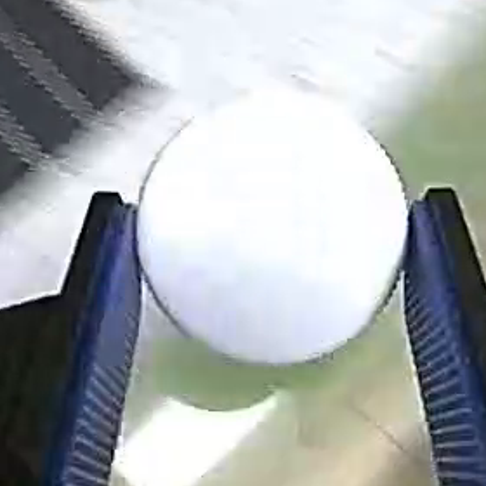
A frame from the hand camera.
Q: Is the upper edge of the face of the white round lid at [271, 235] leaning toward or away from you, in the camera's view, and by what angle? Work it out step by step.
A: Normal (right, down, forward): [-0.09, 0.10, -0.99]
Result: 5° toward me
